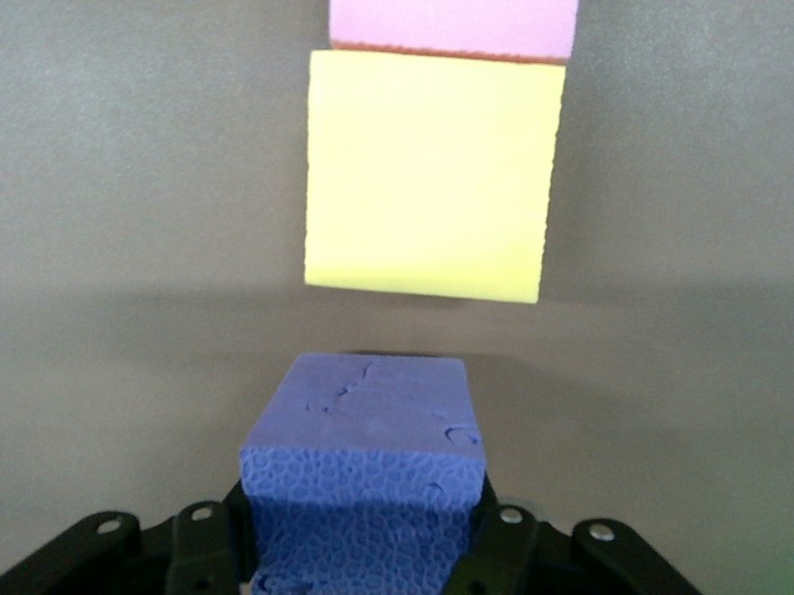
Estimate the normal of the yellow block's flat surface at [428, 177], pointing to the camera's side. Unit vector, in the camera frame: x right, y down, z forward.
[-0.01, 0.23, -0.97]
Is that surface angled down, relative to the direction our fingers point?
Yes.
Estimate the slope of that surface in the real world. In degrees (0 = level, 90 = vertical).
1 degree.
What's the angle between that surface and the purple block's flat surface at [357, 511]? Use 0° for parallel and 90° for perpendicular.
2 degrees.
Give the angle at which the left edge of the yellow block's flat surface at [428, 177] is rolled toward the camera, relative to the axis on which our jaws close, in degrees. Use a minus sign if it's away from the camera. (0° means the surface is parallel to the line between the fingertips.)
0
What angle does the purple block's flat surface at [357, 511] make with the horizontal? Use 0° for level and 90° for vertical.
1 degree.
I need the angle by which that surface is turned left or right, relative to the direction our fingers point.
Left by 1 degree.
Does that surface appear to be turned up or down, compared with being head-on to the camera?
Down.
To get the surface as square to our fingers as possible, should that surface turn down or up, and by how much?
Turn it up by 7 degrees.
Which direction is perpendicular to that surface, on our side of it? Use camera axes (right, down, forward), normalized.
[-0.03, 0.20, -0.98]
